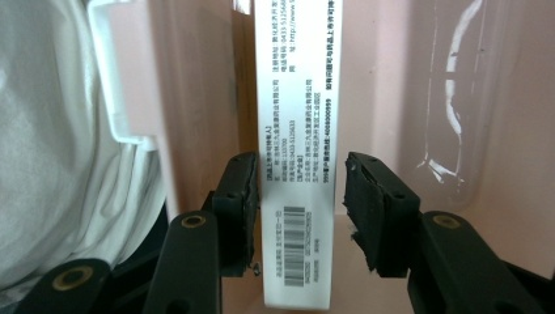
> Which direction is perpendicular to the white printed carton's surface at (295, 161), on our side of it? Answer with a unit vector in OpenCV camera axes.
x=-0.12, y=0.27, z=-0.96
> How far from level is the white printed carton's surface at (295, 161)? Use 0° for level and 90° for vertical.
2°.
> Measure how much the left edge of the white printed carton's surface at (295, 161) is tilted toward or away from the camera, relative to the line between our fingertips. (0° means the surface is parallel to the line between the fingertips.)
7° away.
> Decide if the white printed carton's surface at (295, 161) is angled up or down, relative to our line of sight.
Down.
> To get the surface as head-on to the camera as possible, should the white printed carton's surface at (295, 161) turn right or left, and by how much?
Turn it 4° right.
